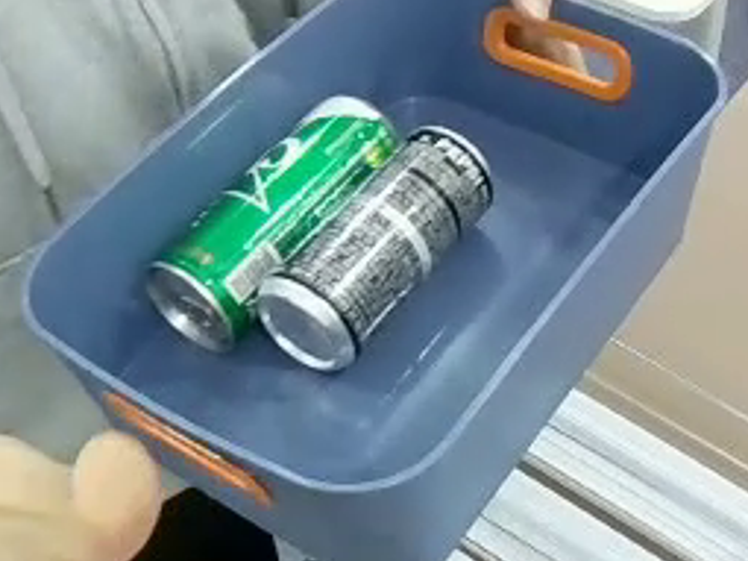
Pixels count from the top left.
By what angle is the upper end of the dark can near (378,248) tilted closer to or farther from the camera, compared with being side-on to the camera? Farther by 31 degrees
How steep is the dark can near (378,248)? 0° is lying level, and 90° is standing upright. 2 degrees
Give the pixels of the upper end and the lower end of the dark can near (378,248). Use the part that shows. (474,148) and (284,350)
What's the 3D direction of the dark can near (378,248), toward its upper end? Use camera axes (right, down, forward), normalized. (0.59, -0.65, 0.48)
